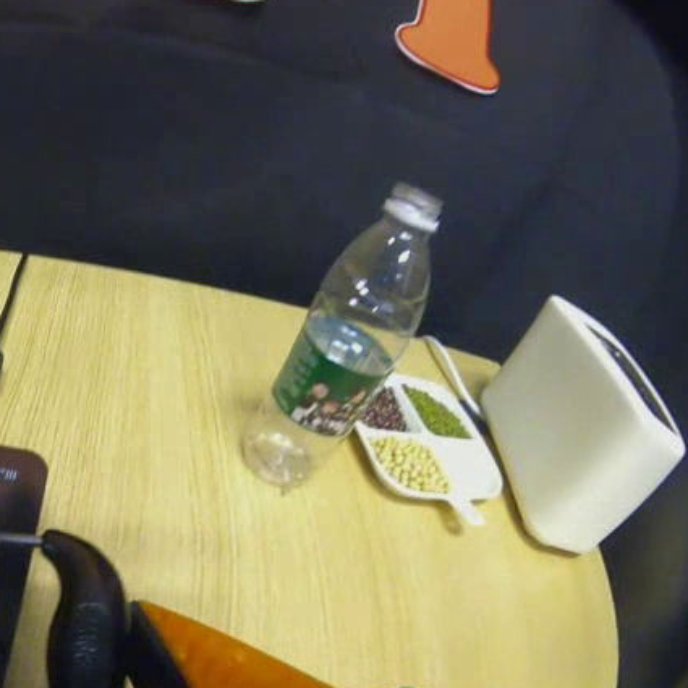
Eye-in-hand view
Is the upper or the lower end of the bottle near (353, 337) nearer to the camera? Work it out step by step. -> Ends: upper (419, 189); lower (263, 477)
Axis, lower to upper (right, down, forward): x=0.45, y=-0.84, z=-0.29
Result: The upper end
